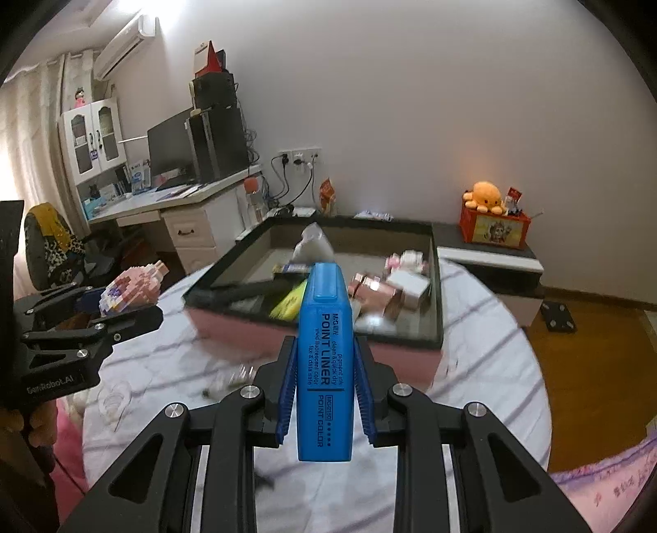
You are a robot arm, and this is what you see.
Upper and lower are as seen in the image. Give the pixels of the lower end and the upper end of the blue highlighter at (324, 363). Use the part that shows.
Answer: (324, 461) and (324, 263)
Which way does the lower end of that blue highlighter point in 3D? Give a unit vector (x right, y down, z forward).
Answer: (0.01, 0.77, -0.63)
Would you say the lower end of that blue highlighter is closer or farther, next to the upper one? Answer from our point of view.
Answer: closer
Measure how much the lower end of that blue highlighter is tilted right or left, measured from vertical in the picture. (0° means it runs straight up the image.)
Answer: 0 degrees
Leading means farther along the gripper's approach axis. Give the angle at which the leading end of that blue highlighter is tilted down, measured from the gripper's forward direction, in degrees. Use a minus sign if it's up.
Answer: -39
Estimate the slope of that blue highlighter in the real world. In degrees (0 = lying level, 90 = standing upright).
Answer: 18 degrees
